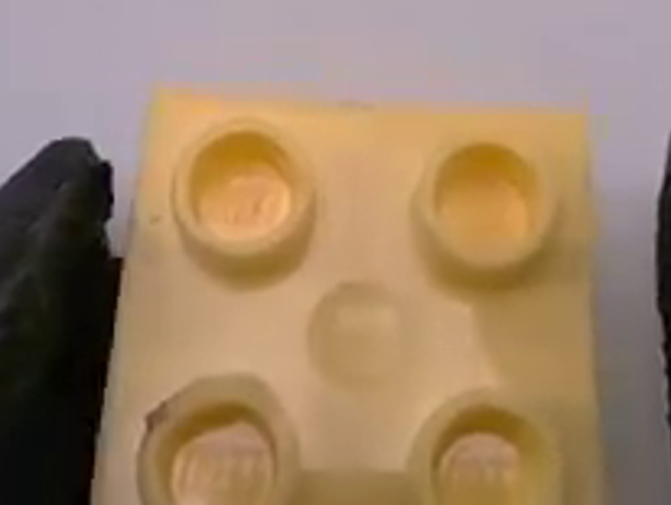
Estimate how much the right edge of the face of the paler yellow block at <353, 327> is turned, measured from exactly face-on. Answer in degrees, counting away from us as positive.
3
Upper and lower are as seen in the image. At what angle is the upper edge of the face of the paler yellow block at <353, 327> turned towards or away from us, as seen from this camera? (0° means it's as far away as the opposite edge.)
Away by 11°
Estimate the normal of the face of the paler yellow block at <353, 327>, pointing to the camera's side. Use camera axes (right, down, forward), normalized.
x=0.03, y=-0.24, z=-0.97
